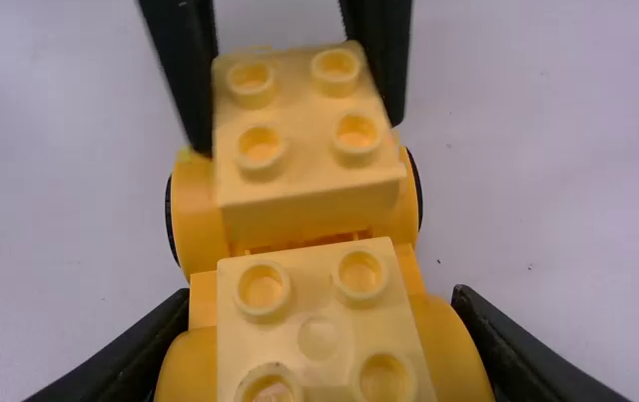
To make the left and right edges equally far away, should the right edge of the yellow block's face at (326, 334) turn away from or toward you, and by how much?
Turn it toward me by 1 degree
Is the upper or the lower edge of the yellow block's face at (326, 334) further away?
Upper
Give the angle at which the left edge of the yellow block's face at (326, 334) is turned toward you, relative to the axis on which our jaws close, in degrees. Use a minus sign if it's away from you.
1
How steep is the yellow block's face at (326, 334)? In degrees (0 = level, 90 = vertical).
1 degree
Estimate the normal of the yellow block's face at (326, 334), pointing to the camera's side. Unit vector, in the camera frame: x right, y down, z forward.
[0.00, -0.50, -0.87]
